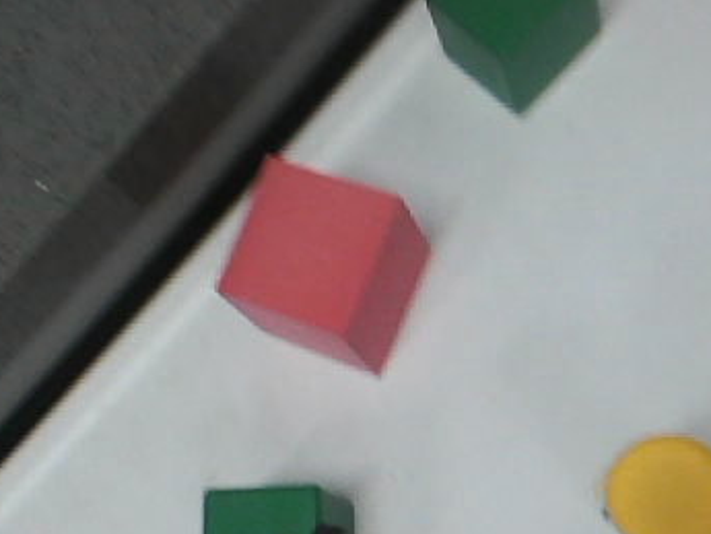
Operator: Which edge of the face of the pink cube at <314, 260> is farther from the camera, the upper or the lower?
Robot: the upper edge
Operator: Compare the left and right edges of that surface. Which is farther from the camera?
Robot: the left edge
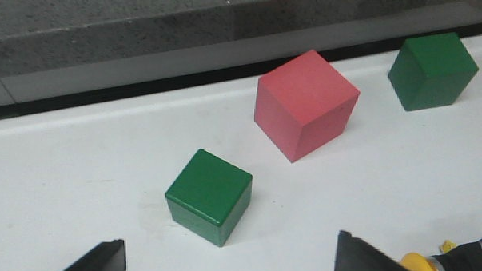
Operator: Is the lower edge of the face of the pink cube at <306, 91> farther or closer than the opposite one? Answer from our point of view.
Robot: closer
